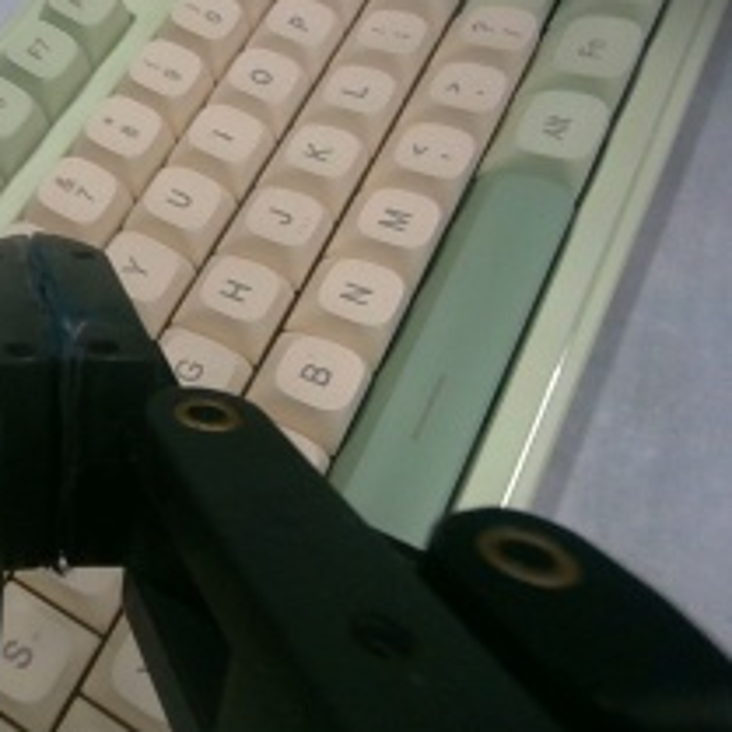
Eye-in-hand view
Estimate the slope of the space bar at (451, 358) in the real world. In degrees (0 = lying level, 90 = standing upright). 0°
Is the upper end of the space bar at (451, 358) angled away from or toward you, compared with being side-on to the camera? away
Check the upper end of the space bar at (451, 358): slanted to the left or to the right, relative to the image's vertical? right
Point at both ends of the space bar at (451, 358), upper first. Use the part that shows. (538, 177) and (371, 523)
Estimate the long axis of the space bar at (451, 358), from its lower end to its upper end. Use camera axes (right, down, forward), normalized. x=0.37, y=-0.77, z=0.52
